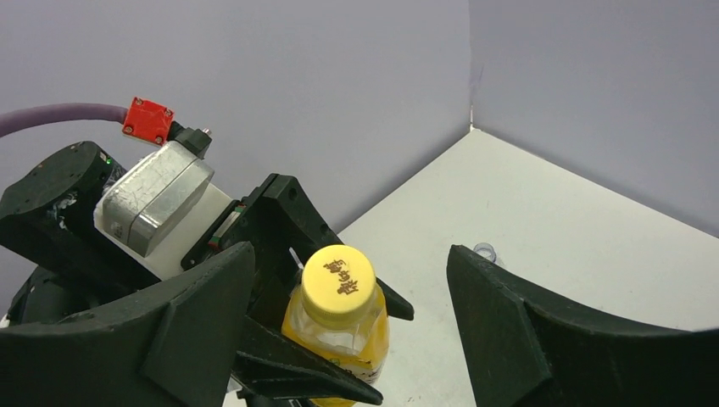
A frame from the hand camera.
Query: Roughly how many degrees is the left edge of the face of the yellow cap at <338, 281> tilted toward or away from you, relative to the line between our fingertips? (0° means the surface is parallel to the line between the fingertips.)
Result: Toward by 1 degree
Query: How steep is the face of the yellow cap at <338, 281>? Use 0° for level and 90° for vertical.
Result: 18 degrees
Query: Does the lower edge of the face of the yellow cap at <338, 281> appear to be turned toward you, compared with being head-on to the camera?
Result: Yes
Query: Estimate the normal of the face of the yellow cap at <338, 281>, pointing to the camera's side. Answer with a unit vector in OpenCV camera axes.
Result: x=0.03, y=-0.52, z=-0.86
